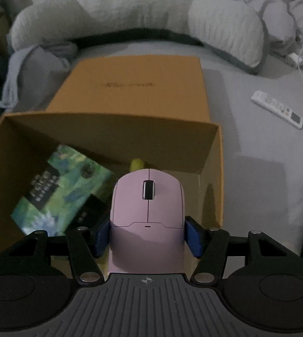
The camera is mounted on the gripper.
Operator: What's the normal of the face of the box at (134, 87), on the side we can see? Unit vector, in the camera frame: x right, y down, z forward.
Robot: x=-0.06, y=-0.51, z=-0.86
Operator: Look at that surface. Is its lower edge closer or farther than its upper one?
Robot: Closer.
